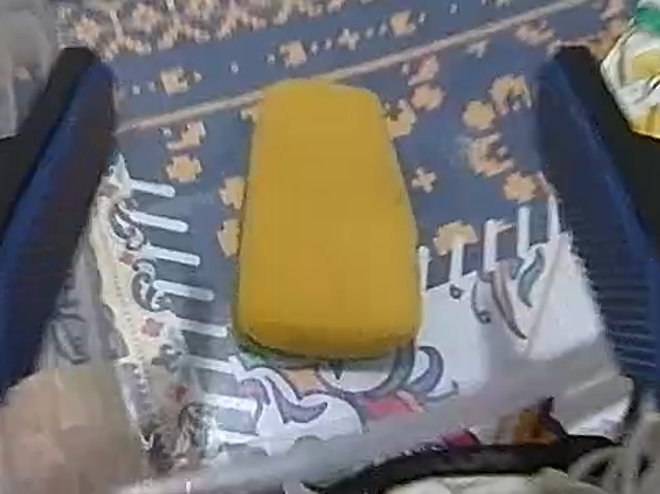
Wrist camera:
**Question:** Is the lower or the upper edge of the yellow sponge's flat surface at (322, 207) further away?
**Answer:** Upper.

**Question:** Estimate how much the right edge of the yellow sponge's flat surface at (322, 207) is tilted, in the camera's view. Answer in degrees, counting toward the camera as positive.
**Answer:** -5

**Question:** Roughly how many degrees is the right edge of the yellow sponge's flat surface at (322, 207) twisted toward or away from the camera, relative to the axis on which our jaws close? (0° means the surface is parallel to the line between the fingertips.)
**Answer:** Away by 5 degrees.

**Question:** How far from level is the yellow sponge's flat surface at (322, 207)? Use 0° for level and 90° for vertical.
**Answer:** 1 degree.

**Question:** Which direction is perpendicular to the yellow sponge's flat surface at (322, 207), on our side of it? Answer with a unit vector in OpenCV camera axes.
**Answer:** [0.10, -0.35, -0.93]

